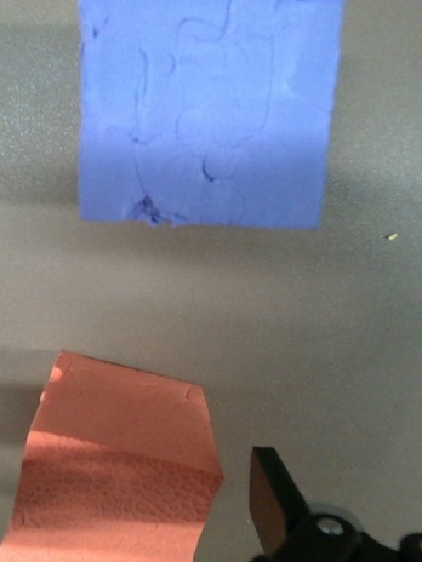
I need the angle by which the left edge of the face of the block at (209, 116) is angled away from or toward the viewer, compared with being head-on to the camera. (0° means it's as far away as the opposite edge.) 8 degrees toward.
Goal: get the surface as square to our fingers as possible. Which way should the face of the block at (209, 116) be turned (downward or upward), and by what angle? Turn it 9 degrees up.
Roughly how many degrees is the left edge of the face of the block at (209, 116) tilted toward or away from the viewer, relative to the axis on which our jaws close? 0 degrees.
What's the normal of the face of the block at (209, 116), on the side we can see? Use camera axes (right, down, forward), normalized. (0.14, 0.22, -0.97)
